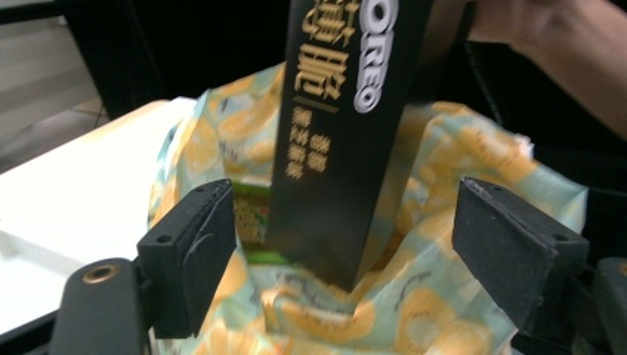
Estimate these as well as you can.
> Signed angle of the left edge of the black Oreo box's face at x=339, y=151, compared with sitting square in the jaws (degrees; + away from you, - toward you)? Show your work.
Normal (right, down, forward): (-0.47, 0.24, -0.85)
Line between the fingertips: (1.00, 0.01, 0.00)
Result: 28
